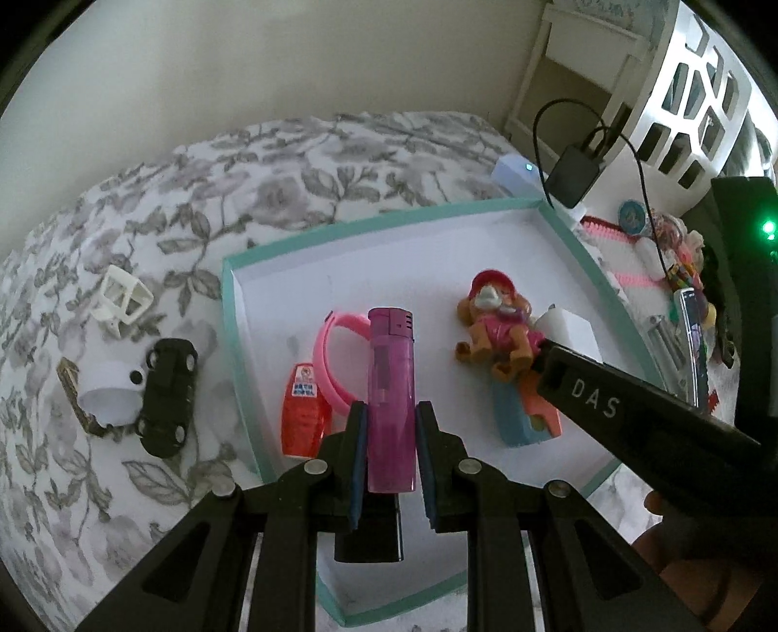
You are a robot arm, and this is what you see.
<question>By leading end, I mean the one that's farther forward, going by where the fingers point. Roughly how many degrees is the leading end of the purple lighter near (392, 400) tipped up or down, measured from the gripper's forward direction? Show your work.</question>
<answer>Ends: upper (392, 307); lower (392, 493)
Axis, lower to upper (right, down, forward): x=0.00, y=-0.92, z=0.40
Fingers: x=-0.02, y=-0.21, z=0.98
Result: Up by 55°.</answer>
